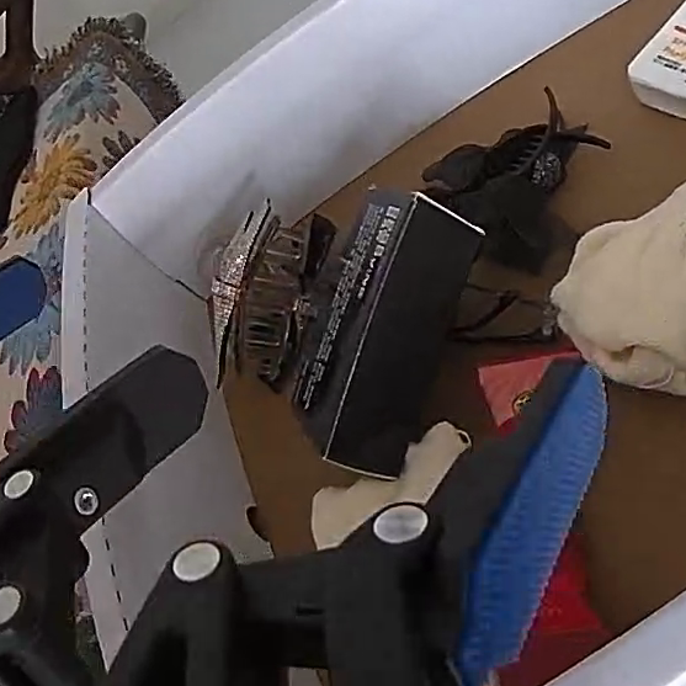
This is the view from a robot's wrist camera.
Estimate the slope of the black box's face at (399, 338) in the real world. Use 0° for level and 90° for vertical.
77°
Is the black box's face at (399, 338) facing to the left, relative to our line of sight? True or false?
false
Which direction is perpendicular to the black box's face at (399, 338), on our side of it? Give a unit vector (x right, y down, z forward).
(0.40, 0.23, -0.89)
